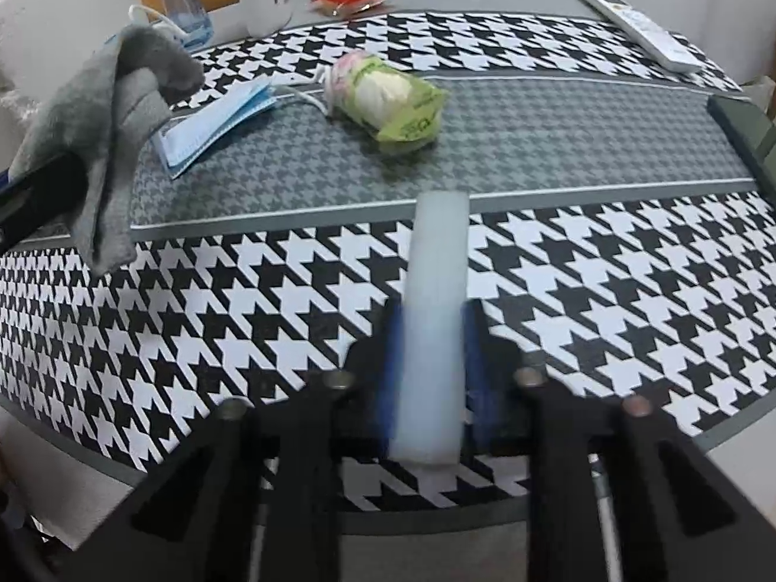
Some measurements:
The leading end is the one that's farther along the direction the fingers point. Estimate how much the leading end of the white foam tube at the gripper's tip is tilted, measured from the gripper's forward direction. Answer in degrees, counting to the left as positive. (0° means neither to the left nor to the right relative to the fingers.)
-4
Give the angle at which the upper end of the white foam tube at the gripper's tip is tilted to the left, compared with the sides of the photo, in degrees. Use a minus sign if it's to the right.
-3
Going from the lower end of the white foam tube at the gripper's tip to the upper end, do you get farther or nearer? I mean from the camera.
Farther
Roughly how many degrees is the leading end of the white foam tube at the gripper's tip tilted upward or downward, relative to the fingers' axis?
34 degrees up
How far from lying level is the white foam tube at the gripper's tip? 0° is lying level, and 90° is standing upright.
3 degrees
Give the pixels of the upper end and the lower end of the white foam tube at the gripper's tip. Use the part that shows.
(443,191) and (426,464)
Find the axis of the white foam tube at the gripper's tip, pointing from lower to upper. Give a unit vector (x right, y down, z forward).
x=0.13, y=-0.87, z=0.48
